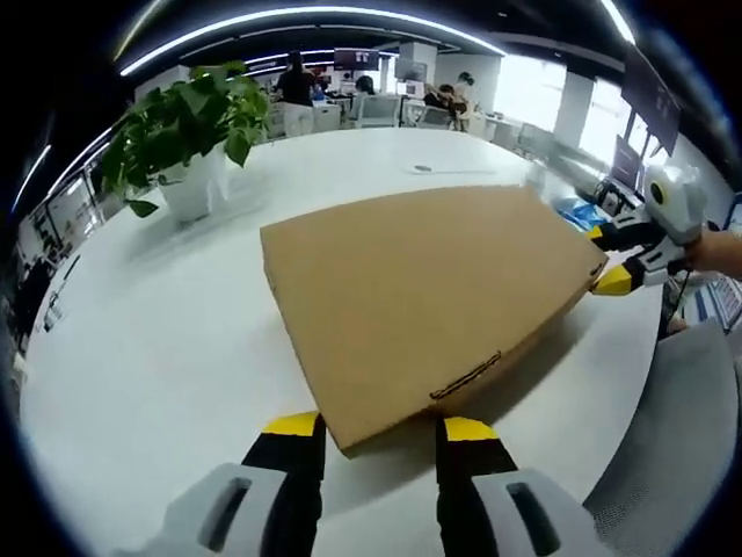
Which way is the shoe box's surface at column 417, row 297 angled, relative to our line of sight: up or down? up
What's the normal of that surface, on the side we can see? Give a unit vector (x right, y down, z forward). (0.03, -0.68, -0.73)
